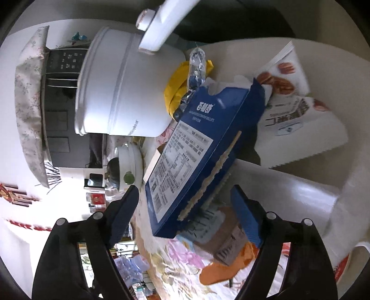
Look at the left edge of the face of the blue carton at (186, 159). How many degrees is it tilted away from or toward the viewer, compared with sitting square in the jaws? 50 degrees away.
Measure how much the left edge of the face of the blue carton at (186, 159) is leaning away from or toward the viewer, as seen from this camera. 53 degrees away.
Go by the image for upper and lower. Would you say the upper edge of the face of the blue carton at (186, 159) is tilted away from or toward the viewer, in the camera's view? Away.
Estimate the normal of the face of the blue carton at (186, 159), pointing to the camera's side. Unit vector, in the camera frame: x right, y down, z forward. [-0.77, -0.35, -0.54]
